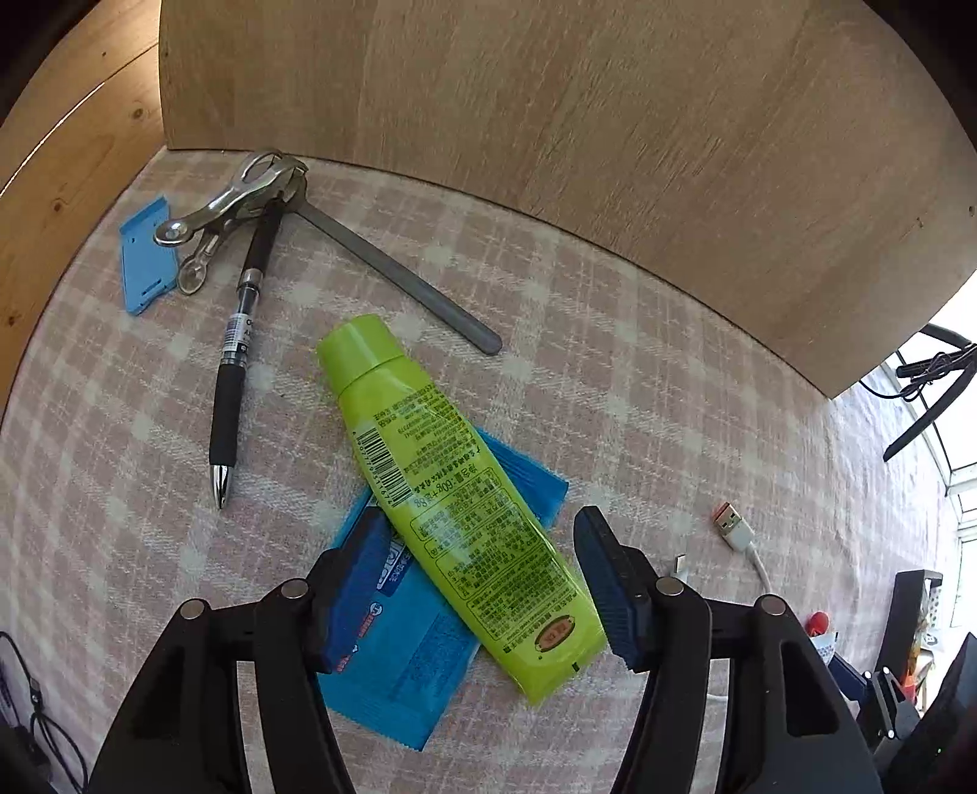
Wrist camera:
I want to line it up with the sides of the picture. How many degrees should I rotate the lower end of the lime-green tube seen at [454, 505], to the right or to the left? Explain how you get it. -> Ends: lower [578, 677]; upper [344, 323]
Result: turn it 33° to the left
